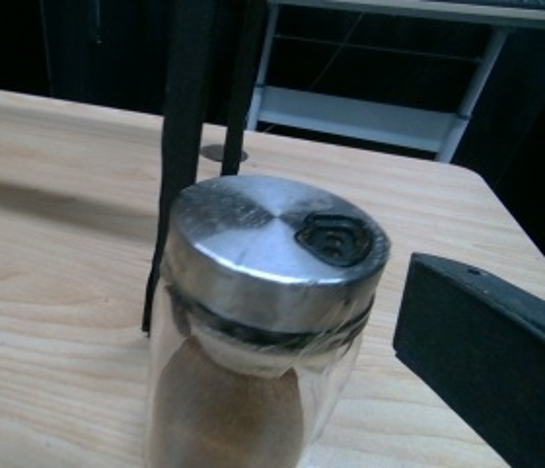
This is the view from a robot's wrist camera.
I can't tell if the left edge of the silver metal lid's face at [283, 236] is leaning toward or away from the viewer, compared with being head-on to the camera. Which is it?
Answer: Toward
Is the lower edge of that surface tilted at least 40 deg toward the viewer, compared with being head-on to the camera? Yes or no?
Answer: Yes
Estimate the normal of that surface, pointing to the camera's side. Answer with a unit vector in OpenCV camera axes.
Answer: [0.22, -0.83, -0.52]
